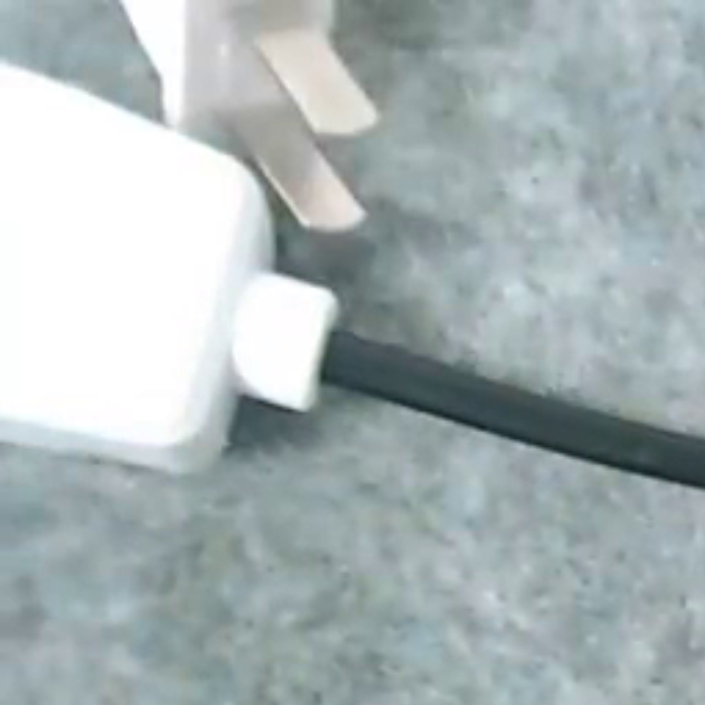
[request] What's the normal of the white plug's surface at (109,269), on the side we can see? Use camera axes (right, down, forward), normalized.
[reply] [-0.09, -0.26, -0.96]
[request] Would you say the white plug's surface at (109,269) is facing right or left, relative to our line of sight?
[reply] left
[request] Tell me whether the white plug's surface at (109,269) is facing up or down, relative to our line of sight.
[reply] up
